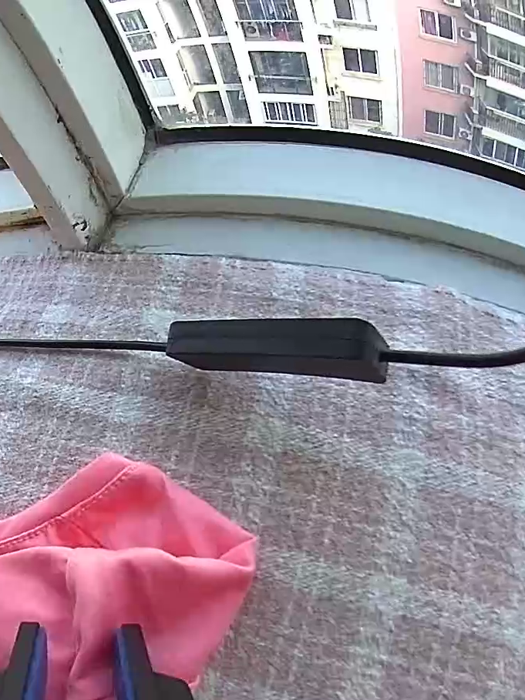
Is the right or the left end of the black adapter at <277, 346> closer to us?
Right.

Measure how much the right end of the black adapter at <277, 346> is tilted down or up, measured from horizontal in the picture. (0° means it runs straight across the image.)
Down by 3°.

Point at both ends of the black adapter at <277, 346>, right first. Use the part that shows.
<387, 356> and <166, 344>

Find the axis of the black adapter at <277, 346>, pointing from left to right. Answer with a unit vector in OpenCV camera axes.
x=0.88, y=0.02, z=-0.48

